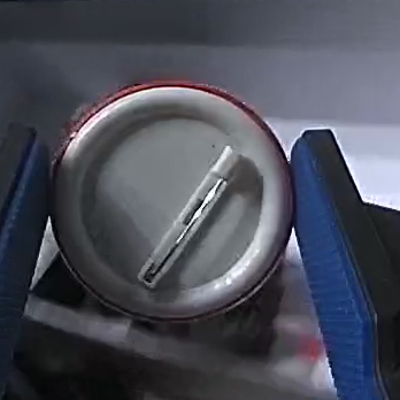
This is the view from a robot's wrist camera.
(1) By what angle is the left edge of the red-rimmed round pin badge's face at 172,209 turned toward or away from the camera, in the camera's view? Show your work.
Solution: Normal (right, down, forward): (-0.08, -0.01, -1.00)
Result: Away from the camera by 7°.
